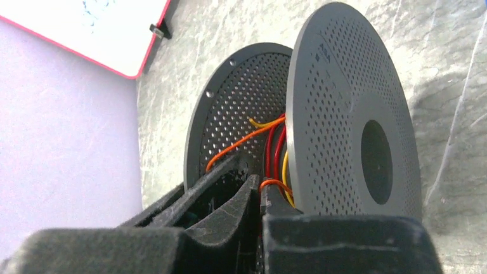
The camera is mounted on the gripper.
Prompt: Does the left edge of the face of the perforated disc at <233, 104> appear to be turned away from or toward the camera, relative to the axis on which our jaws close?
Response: Toward the camera.

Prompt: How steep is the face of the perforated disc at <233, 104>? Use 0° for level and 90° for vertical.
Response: 77°.

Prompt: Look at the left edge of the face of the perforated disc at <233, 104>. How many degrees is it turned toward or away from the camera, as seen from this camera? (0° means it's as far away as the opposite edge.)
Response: 29° toward the camera.

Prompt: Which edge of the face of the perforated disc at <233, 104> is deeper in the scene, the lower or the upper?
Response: The upper edge.

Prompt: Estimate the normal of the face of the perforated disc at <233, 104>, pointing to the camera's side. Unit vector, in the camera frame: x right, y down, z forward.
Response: (0.49, -0.14, -0.86)

